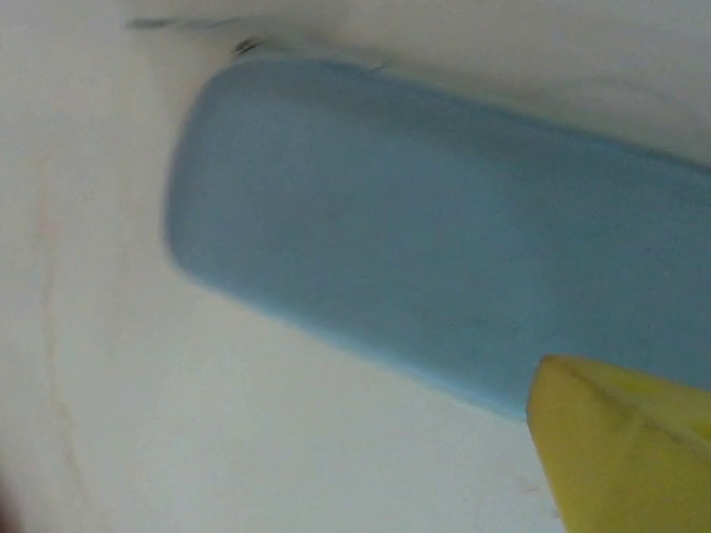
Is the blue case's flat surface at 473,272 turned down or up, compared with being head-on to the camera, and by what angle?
11° down.
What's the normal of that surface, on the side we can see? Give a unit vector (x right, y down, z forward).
(-0.15, 0.19, -0.97)
